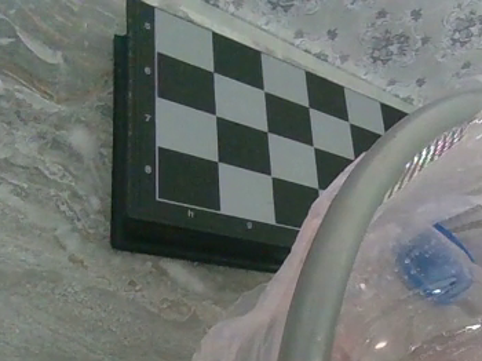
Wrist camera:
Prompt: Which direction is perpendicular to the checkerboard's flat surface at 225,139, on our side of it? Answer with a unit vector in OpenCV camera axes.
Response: [0.39, -0.53, -0.76]

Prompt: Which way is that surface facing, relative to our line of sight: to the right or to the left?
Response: to the right

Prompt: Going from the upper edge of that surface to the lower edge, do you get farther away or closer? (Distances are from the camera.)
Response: closer

